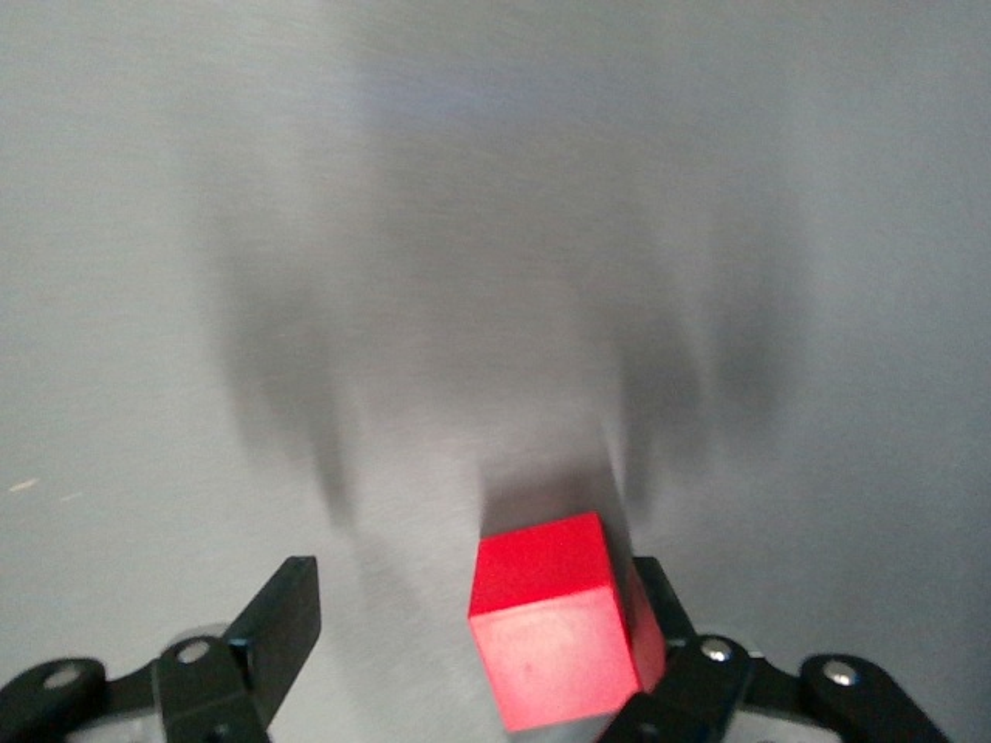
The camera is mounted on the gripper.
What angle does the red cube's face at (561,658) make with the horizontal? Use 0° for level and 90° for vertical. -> 5°
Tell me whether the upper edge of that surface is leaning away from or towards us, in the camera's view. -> towards
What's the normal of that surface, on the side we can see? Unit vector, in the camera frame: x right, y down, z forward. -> (-0.06, 0.17, -0.98)
